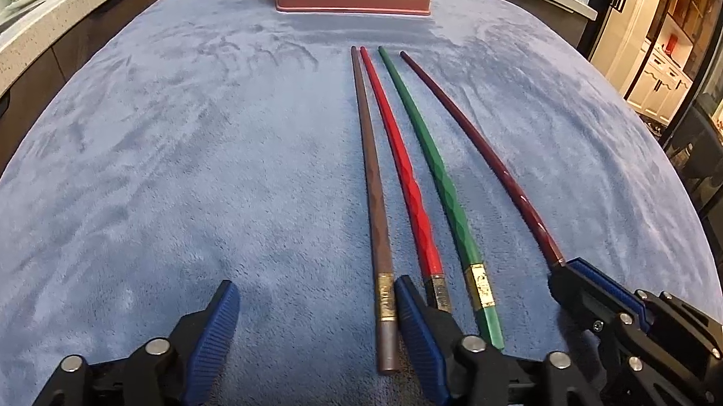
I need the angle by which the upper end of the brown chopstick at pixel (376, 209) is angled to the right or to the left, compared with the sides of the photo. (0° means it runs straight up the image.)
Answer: left by 6 degrees
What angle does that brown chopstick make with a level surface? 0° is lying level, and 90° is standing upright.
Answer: 0 degrees
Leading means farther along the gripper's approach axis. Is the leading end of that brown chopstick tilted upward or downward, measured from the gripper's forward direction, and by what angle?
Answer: up by 38 degrees
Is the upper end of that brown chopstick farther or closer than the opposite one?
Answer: farther
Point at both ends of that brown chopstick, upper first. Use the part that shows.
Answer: (352, 46) and (389, 373)
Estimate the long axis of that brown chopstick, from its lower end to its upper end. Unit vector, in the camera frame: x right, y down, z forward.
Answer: [-0.07, -0.80, 0.59]
